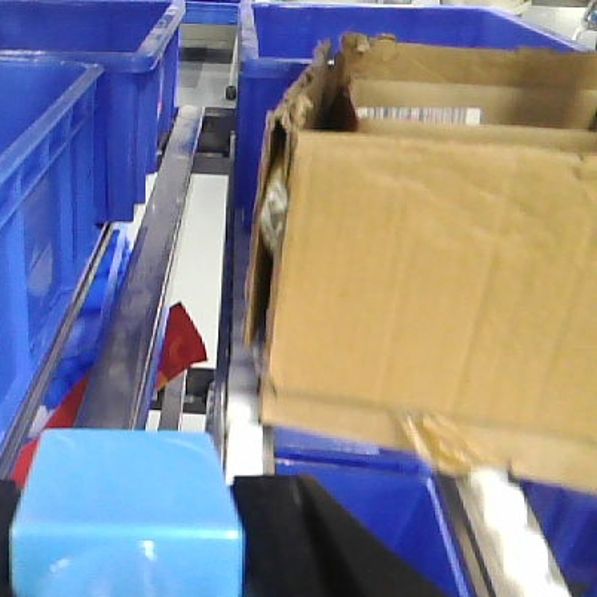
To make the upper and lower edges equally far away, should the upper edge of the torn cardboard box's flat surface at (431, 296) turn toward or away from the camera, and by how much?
turn it away from the camera by 25 degrees
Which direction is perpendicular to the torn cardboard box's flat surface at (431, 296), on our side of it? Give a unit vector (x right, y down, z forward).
(-0.05, 0.42, -0.91)
